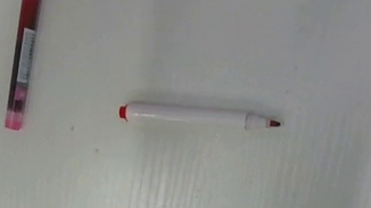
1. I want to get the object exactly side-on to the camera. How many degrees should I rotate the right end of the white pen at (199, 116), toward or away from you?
Turn it 15 degrees away from me
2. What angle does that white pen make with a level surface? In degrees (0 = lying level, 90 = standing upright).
0 degrees
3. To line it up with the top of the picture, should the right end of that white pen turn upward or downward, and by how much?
Turn it 5 degrees upward
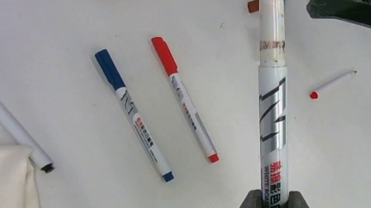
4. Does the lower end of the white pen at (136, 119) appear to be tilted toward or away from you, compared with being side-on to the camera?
Toward me
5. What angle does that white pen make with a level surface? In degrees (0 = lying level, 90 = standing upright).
1 degree
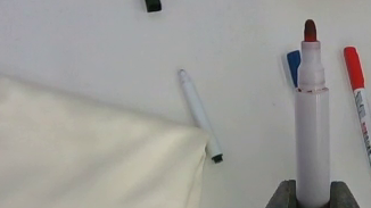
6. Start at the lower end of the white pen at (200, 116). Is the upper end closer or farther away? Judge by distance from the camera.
Farther away
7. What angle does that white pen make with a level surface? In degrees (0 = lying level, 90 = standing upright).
1 degree
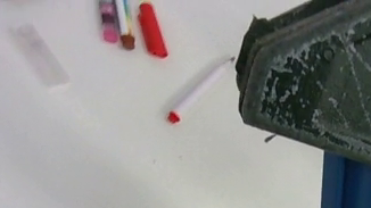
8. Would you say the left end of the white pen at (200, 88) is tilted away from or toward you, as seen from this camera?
Toward me
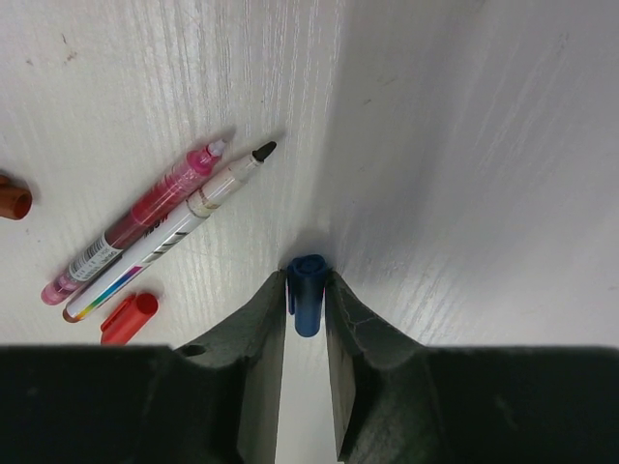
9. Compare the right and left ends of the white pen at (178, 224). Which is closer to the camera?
The right end
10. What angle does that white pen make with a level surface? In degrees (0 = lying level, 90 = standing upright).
3 degrees
